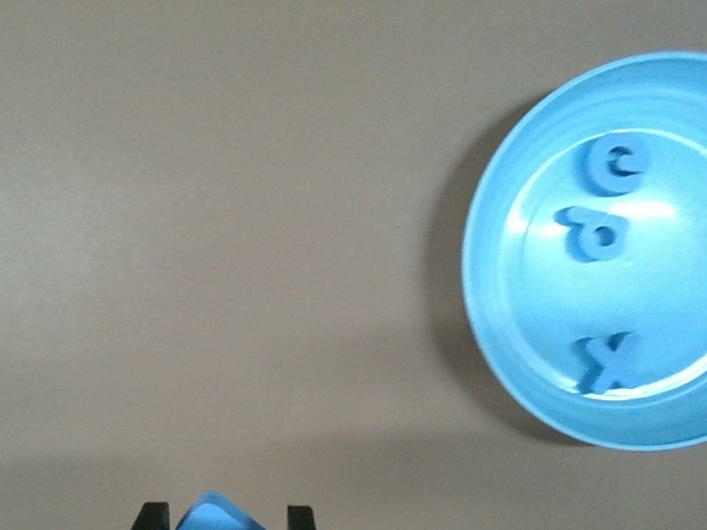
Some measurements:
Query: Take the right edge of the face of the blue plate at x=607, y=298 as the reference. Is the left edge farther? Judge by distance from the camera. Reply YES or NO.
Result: NO
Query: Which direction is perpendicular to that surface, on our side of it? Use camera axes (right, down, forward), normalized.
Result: x=0.20, y=-0.04, z=-0.98
